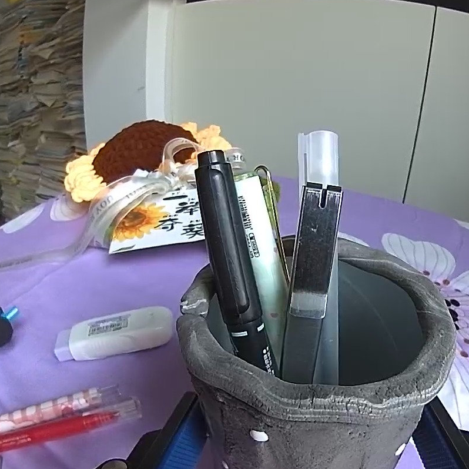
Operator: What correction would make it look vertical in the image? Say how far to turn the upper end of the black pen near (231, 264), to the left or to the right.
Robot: Turn it right by 13 degrees.
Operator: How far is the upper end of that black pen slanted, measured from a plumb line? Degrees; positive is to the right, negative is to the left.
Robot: -12
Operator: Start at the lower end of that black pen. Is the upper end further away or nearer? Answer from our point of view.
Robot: Nearer.
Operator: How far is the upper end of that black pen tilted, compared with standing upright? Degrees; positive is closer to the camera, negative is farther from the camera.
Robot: -20
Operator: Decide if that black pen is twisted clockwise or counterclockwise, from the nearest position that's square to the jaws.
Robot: CCW.
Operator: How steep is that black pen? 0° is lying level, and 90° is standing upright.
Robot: 67 degrees.
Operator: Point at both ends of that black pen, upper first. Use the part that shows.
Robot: (208, 150) and (259, 378)
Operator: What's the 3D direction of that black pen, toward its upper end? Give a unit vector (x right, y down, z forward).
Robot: x=-0.21, y=-0.97, z=-0.11
